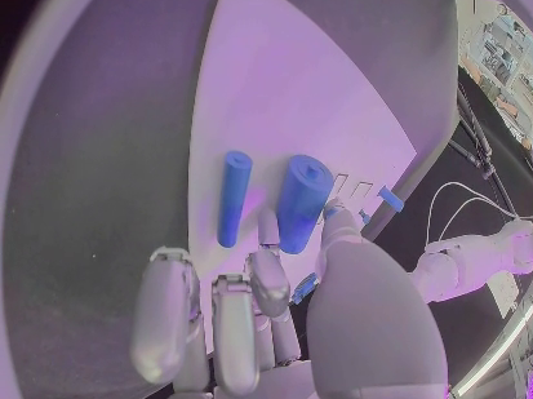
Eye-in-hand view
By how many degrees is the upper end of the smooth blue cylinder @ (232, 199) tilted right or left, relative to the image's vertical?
right by 9 degrees

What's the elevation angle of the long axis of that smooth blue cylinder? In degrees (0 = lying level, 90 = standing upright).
0 degrees

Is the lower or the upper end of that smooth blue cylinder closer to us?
upper

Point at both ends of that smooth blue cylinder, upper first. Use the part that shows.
(241, 152) and (225, 246)

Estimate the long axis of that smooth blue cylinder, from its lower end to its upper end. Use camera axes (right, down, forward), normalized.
(0.28, -0.78, -0.56)

